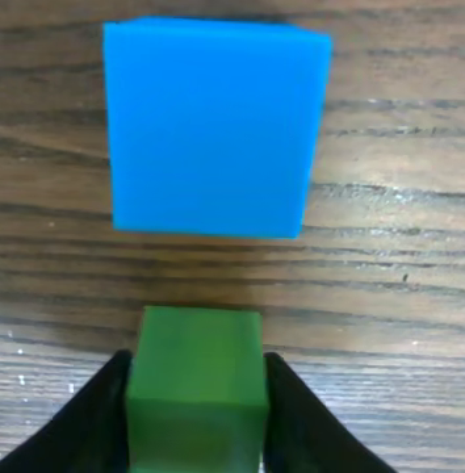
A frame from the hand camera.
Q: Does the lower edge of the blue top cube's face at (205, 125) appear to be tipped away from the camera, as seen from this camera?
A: Yes.
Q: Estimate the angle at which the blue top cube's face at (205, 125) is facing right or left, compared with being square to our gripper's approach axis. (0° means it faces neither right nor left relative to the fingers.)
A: Left by 2 degrees.
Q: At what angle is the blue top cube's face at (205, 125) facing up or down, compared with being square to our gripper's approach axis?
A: Up by 1 degree.
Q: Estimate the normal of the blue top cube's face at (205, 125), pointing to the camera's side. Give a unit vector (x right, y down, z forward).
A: [0.02, 0.45, -0.89]
